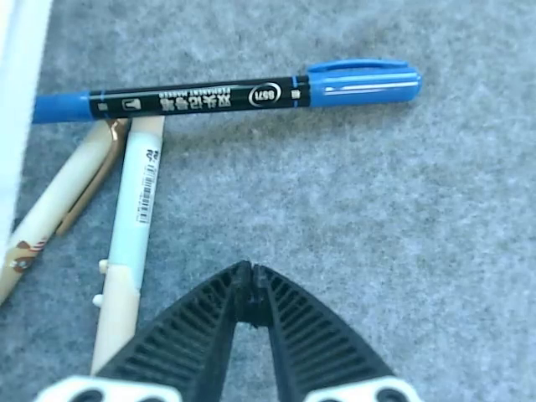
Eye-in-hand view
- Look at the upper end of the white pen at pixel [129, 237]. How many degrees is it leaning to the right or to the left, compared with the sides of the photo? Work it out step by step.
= Ends: upper [147, 113]; lower [108, 373]
Result: 8° to the right
